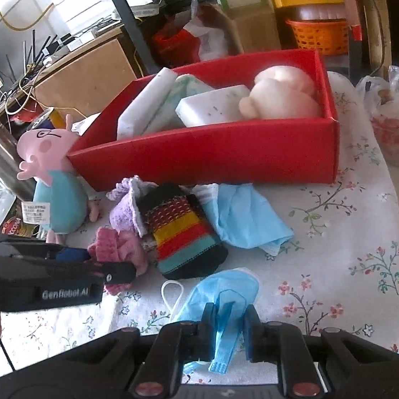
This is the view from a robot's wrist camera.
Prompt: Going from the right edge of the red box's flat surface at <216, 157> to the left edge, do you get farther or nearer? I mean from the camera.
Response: farther

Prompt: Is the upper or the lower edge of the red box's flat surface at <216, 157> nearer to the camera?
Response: the upper edge

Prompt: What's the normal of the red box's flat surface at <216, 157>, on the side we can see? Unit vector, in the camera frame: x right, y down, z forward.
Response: (-0.24, 0.79, -0.57)

